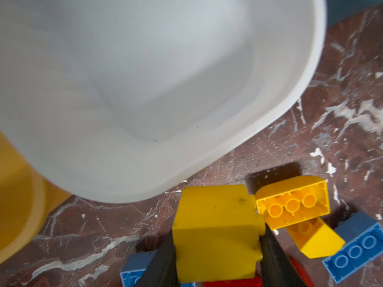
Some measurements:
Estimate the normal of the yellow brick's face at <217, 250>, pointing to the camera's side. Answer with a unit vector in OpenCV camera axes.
(-0.11, 0.17, -0.98)
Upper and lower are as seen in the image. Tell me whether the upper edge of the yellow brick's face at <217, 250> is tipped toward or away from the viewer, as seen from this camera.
Toward the viewer.
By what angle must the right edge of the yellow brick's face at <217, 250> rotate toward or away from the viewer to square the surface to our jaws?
Turn it toward the viewer by 3°.
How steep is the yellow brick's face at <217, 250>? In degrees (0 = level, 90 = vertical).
4°.
